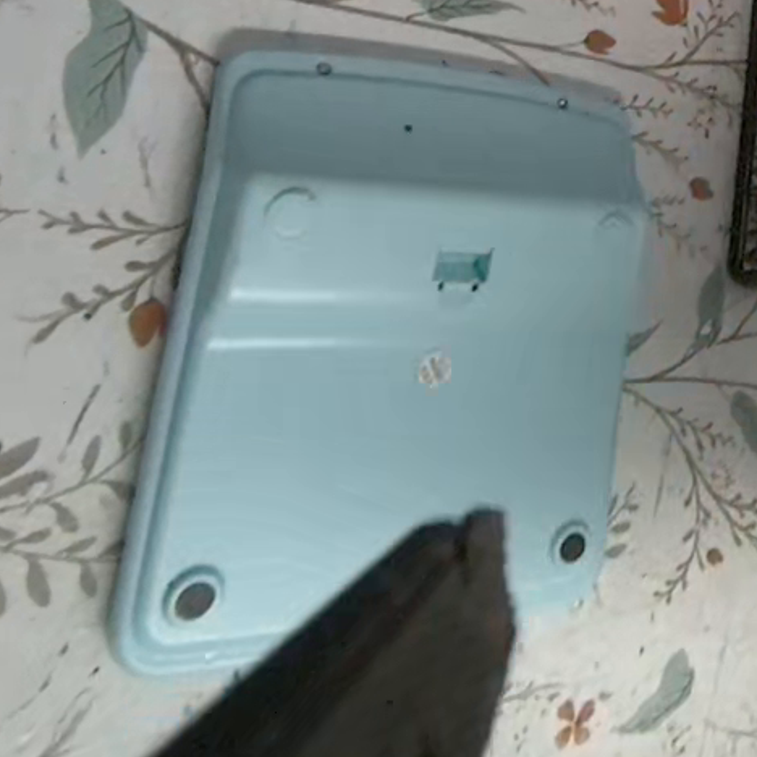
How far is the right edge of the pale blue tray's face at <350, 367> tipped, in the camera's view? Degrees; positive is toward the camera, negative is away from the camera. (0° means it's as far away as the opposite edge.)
-16
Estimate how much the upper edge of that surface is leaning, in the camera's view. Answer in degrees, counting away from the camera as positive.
-15
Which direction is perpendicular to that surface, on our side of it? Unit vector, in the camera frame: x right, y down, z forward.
x=0.28, y=0.26, z=-0.92
